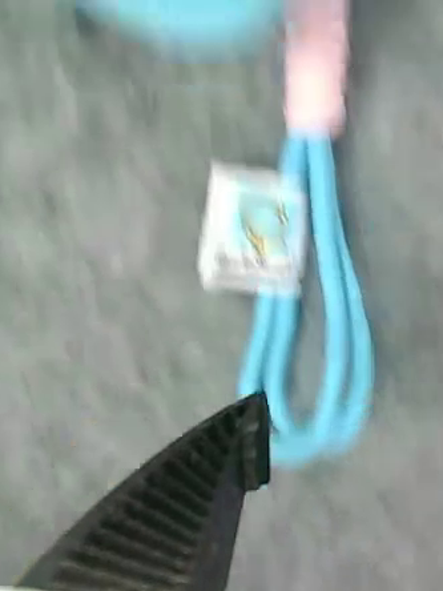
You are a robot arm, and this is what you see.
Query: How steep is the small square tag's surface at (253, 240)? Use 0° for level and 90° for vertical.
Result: 7 degrees
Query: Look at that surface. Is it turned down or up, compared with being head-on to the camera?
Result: down
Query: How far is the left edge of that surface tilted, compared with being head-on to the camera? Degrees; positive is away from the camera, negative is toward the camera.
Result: 3
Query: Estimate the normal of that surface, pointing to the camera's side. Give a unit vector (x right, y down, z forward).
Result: (-0.09, 0.32, -0.94)
